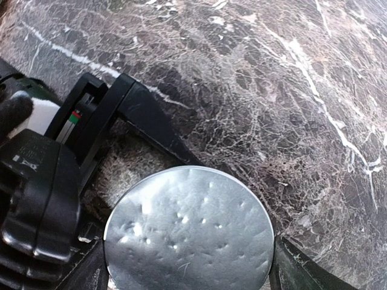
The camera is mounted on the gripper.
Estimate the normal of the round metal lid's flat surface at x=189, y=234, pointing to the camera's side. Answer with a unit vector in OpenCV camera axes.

(-0.01, -0.08, -1.00)

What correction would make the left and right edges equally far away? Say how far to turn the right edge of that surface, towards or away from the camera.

Turn it away from the camera by 2 degrees.

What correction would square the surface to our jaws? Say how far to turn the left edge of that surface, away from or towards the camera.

Turn it towards the camera by 2 degrees.

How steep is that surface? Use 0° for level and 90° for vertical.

4 degrees.

